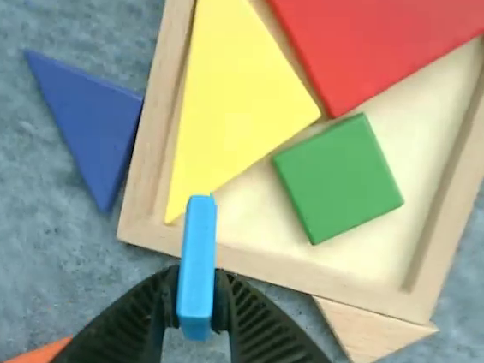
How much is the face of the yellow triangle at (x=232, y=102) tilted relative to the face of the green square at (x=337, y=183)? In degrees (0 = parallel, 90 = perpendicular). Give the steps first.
Normal (right, down, forward): (-0.07, 0.09, -0.99)
Other normal: (-0.05, 0.10, -0.99)
Result: 1°
